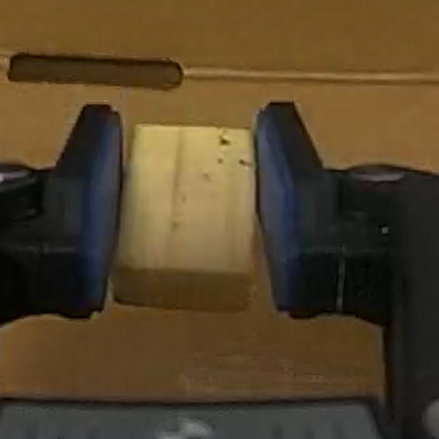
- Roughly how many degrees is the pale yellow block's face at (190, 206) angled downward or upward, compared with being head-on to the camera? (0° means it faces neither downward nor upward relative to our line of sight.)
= 29° up
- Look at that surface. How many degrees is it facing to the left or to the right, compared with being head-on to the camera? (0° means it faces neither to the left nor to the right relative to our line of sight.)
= 3° right
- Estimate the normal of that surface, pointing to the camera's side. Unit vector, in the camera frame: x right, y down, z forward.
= (0.08, -0.47, -0.88)
